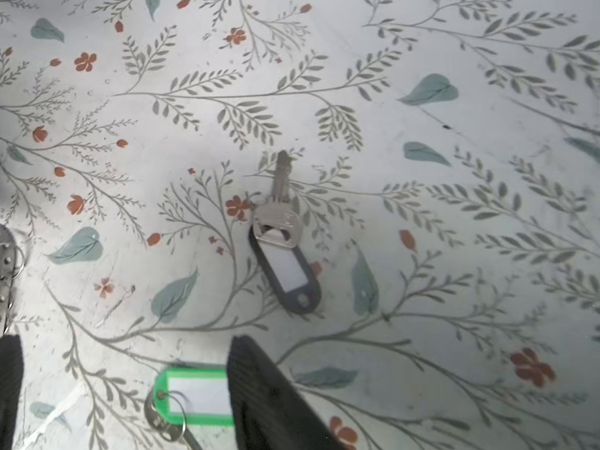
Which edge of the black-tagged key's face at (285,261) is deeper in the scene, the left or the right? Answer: the right edge
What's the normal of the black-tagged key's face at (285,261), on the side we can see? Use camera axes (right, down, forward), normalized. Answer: (0.31, -0.16, -0.94)
